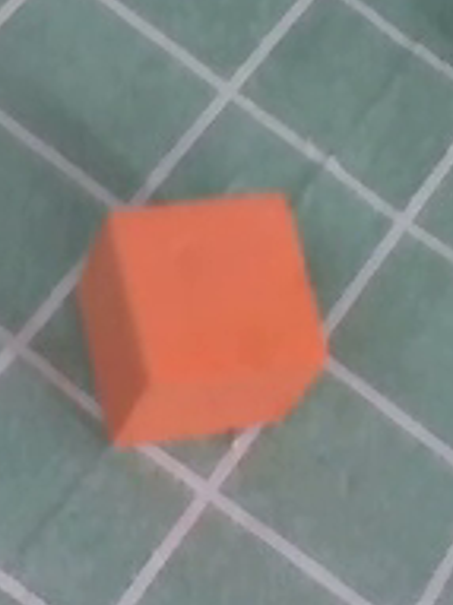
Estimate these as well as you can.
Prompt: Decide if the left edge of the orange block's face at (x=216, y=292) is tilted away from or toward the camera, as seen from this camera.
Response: toward the camera

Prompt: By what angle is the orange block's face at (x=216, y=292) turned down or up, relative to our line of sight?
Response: 22 deg up

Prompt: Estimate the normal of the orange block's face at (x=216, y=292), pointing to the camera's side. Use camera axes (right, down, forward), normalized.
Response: (0.28, -0.36, -0.89)

